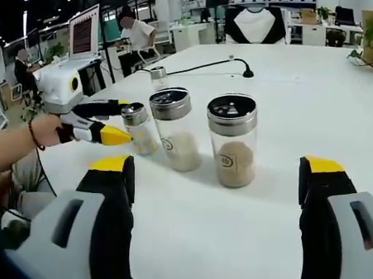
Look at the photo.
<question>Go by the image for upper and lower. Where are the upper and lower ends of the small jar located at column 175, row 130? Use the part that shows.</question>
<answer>column 165, row 88 and column 187, row 171</answer>
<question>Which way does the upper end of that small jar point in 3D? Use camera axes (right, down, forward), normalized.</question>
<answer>x=-0.18, y=-0.79, z=-0.59</answer>
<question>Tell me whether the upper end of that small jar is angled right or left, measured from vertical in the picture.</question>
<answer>left</answer>
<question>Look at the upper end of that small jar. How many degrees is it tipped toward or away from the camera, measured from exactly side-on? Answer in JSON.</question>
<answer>{"direction": "toward", "degrees": 35}</answer>
